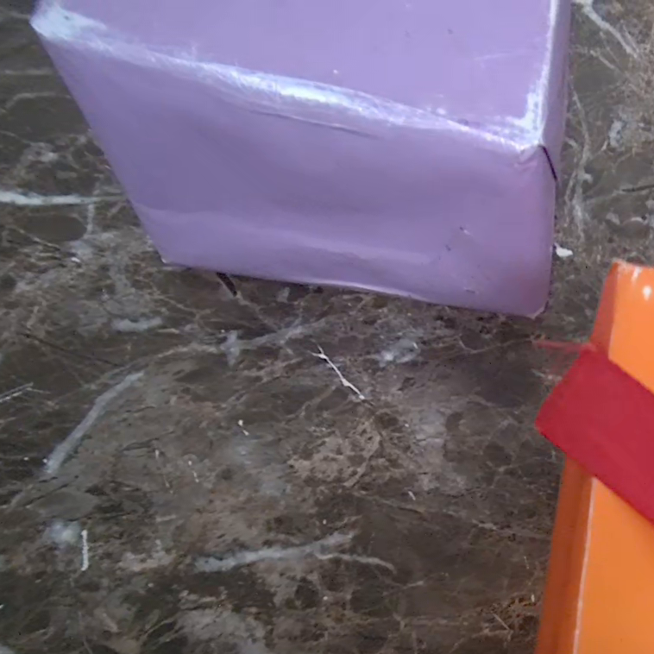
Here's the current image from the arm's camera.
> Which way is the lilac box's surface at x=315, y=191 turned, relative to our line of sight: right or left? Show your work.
Normal (right, down, forward): (-0.24, 0.81, -0.53)
Result: Left
